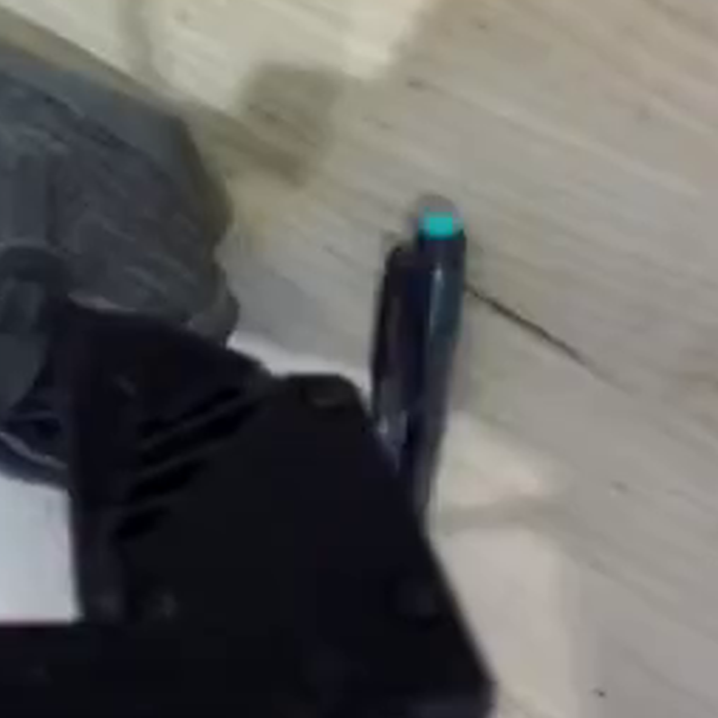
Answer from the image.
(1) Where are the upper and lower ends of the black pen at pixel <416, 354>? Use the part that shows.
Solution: <427, 200> and <403, 510>
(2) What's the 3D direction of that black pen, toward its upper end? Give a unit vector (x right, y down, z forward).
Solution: (0.05, -0.83, -0.56)
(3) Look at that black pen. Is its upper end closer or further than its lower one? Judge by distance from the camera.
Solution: Closer
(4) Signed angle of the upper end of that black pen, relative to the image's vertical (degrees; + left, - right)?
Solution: -4
